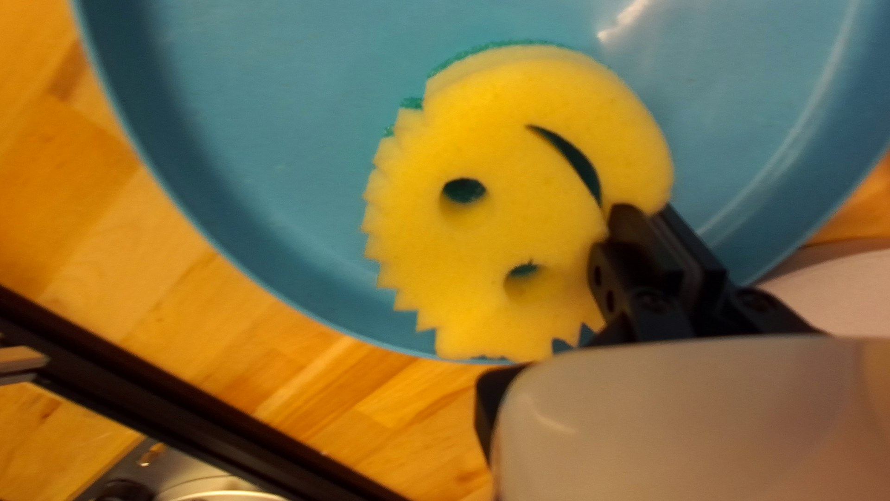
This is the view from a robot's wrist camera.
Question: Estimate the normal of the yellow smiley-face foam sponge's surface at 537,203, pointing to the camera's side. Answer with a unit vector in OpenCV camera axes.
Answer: x=-0.03, y=0.45, z=-0.89

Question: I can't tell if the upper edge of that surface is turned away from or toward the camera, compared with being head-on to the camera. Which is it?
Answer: toward

